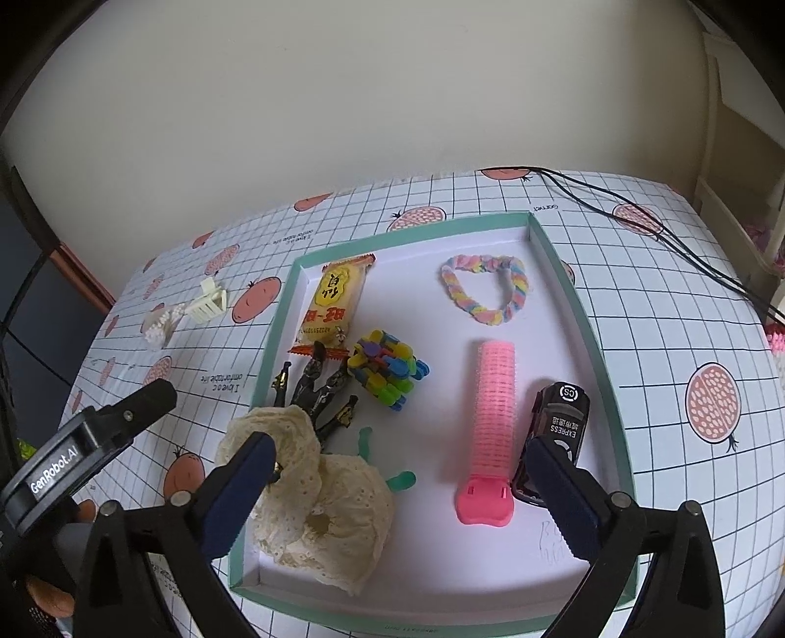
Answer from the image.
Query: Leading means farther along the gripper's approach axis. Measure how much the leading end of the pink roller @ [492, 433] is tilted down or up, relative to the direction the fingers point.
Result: up by 41 deg
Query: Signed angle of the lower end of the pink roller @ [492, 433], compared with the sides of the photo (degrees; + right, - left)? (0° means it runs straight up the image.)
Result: -4
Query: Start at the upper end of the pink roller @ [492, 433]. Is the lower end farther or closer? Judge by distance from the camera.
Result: closer
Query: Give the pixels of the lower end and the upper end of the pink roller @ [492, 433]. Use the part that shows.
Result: [482, 525] and [496, 340]
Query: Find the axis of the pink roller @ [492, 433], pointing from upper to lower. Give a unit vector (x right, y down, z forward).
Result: x=-0.21, y=0.75, z=-0.62
